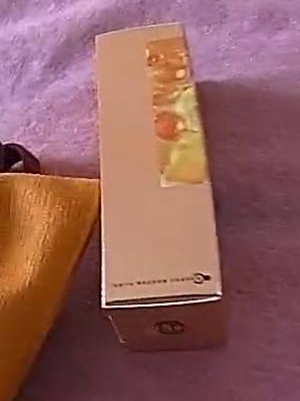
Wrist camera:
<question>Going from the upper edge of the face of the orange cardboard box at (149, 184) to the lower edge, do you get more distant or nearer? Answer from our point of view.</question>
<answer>nearer</answer>
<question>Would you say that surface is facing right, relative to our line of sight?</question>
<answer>no</answer>
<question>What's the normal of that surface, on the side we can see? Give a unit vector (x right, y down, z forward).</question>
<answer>x=-0.17, y=-0.57, z=-0.80</answer>
